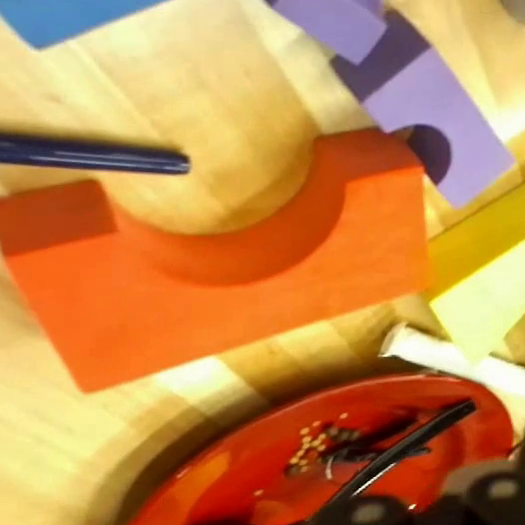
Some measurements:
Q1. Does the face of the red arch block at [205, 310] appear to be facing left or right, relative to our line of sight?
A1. right

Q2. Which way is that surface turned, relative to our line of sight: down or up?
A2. down

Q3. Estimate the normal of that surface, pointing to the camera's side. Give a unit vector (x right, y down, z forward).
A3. [0.27, 0.57, -0.77]

